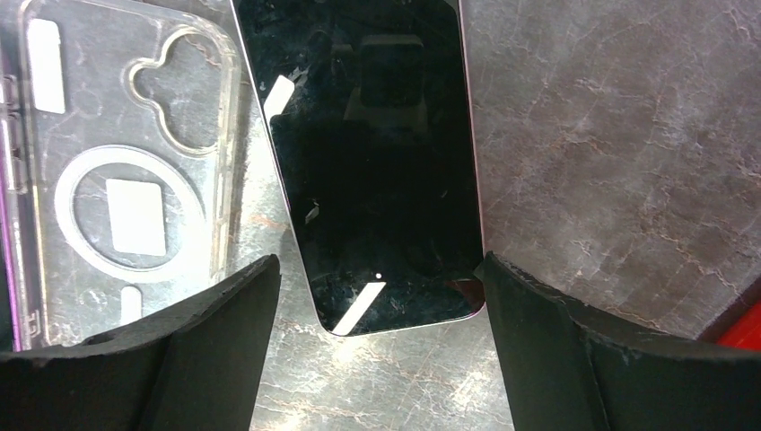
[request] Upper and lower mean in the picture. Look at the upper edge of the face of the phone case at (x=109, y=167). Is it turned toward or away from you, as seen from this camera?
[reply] Toward.
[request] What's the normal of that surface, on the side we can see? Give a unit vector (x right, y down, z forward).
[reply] (0.01, 0.31, -0.95)
